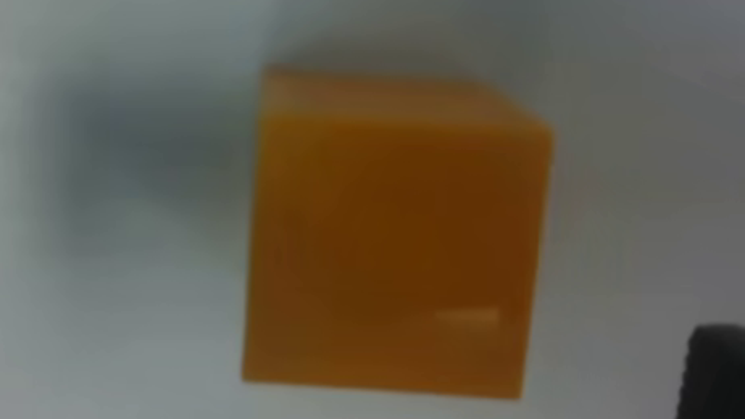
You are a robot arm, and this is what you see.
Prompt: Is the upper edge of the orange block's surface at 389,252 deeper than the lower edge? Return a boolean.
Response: false

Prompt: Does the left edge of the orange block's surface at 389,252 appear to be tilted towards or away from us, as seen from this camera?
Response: towards

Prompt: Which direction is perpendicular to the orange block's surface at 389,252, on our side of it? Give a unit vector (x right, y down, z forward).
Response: x=0.13, y=0.25, z=-0.96

